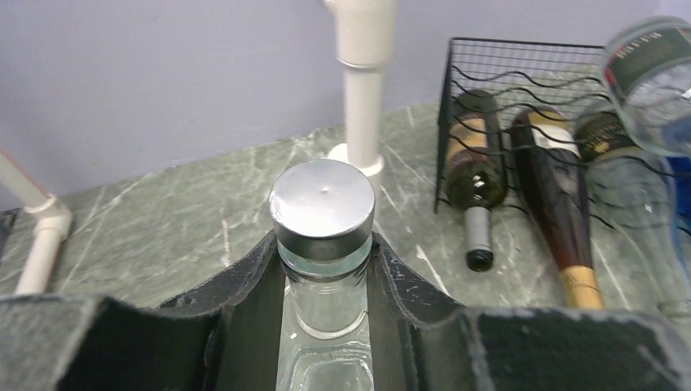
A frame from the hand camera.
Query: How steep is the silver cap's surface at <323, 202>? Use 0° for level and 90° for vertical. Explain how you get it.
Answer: Normal (right, down, forward): x=-0.01, y=-0.62, z=-0.78
Up: x=-0.04, y=-0.67, z=-0.74
Result: 4°
